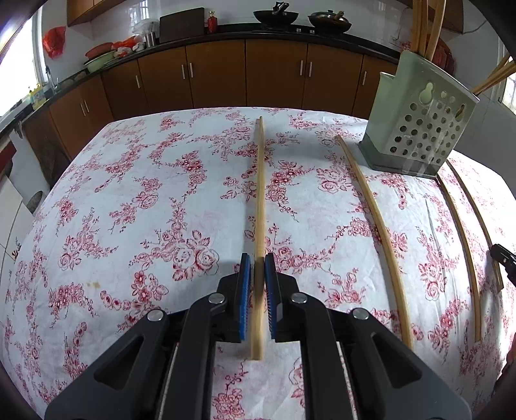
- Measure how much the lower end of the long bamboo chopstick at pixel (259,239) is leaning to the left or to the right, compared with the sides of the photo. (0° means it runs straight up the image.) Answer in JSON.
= {"direction": "left", "degrees": 1}
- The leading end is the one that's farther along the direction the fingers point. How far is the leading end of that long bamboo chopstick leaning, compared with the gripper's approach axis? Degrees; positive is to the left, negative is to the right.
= -2
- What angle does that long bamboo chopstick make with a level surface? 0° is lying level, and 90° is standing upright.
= 1°
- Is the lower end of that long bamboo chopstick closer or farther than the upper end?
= closer
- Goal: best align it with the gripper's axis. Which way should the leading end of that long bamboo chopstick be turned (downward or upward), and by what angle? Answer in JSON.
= {"turn": "down", "degrees": 35}
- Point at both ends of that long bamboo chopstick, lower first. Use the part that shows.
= (256,359) and (261,116)
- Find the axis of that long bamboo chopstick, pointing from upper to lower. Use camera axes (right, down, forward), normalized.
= x=-0.02, y=0.77, z=-0.64
